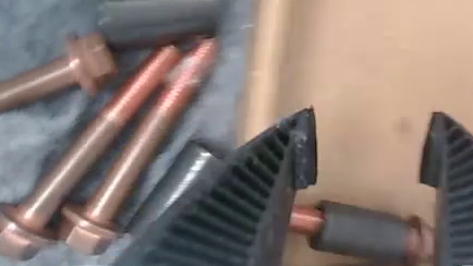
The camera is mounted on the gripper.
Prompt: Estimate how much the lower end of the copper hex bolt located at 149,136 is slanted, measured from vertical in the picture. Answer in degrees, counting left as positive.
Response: 33

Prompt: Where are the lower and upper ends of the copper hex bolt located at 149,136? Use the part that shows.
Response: 75,250 and 214,39

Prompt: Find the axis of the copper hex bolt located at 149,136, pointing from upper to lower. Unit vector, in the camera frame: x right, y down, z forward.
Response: x=-0.50, y=0.87, z=-0.06

